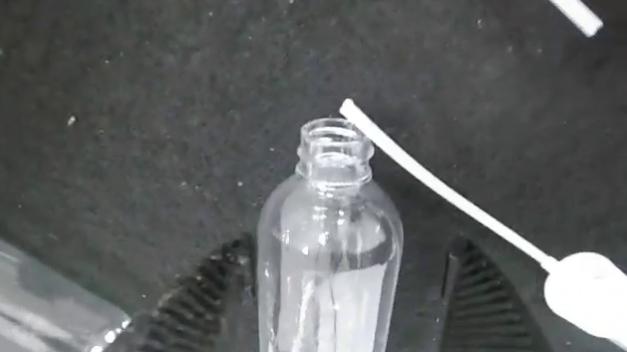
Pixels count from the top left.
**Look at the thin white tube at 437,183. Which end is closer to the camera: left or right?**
Left

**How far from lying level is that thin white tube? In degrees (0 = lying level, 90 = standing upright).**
0 deg

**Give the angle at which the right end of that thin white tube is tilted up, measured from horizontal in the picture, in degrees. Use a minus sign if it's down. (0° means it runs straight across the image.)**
-37

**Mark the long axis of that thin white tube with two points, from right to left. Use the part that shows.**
550,268 and 338,109

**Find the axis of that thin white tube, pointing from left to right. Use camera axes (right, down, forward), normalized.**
[0.80, 0.56, 0.23]

